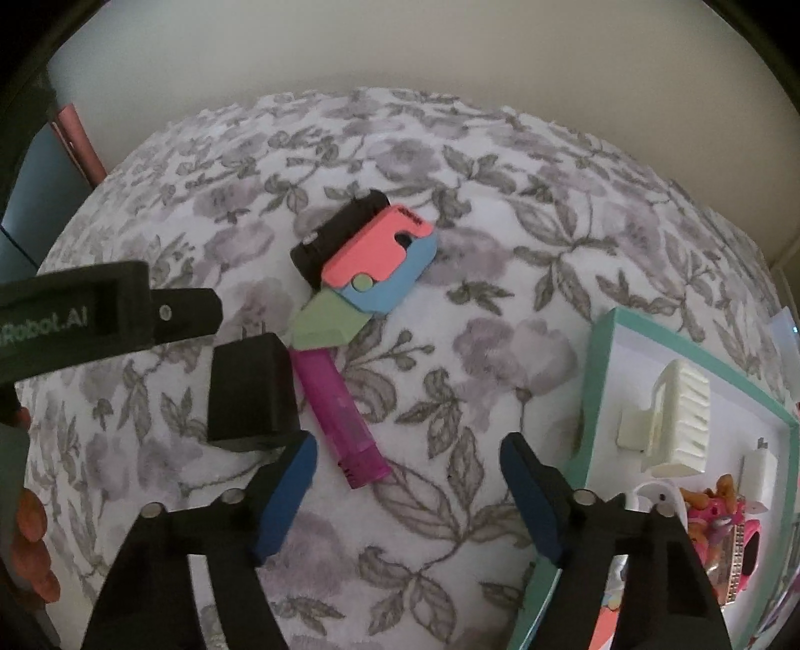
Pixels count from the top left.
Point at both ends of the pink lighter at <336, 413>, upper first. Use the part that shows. <306, 341> and <371, 483>
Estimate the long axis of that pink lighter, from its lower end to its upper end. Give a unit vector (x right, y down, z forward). x=-0.46, y=-0.77, z=0.45
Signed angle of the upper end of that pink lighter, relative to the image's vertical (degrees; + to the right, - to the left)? -25
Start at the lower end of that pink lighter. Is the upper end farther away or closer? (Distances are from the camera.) Farther away
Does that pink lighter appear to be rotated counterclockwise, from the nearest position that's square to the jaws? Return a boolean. True
